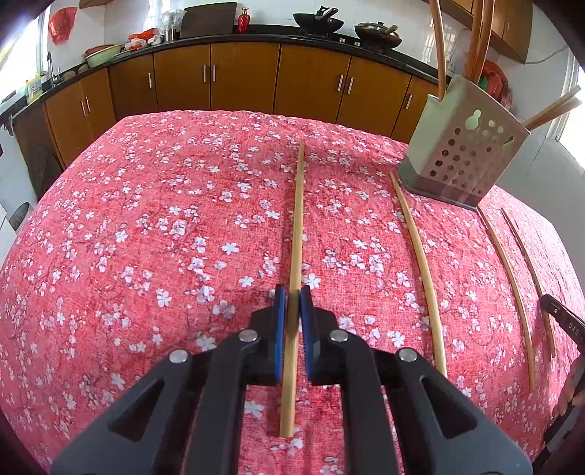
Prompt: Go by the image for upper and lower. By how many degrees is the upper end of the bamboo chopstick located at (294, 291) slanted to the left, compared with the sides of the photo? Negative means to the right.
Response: -3

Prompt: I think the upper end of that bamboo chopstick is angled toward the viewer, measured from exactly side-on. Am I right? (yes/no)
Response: no

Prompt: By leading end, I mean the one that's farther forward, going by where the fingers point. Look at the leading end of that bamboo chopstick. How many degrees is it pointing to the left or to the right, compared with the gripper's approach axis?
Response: 4 deg to the right

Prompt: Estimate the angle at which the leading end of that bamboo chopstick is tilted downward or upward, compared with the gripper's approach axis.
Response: 36 deg upward

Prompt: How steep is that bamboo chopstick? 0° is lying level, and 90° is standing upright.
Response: 0 deg

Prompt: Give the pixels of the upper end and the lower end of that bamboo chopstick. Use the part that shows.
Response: (301, 141) and (285, 438)

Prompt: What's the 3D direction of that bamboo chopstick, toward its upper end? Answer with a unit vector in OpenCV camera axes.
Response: x=0.05, y=-0.78, z=0.63

